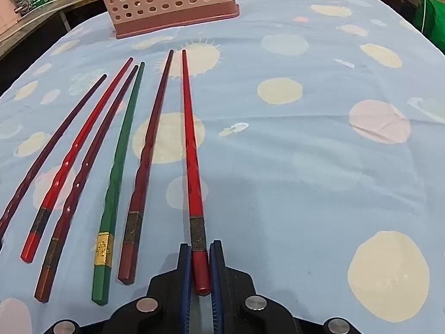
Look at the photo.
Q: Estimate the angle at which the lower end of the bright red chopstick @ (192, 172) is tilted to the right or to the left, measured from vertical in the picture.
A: Right by 4 degrees
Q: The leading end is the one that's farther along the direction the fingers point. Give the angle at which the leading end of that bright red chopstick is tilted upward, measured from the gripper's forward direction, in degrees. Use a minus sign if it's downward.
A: 38
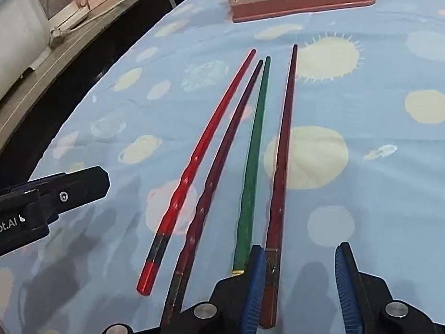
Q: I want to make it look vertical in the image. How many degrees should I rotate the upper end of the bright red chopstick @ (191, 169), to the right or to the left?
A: Turn it left by 25 degrees
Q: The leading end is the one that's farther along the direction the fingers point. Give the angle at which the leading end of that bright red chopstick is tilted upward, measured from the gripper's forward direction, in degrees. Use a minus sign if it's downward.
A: 42
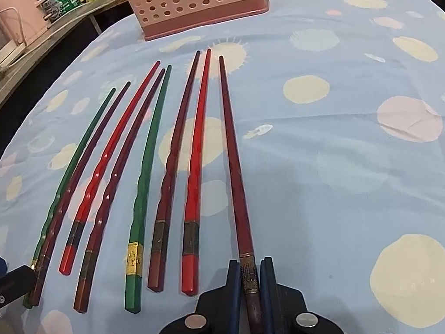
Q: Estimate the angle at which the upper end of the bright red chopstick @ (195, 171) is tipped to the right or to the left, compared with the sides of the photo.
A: Right by 5 degrees
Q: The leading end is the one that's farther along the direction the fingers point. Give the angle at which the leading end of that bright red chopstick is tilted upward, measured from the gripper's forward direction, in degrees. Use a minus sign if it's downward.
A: 44
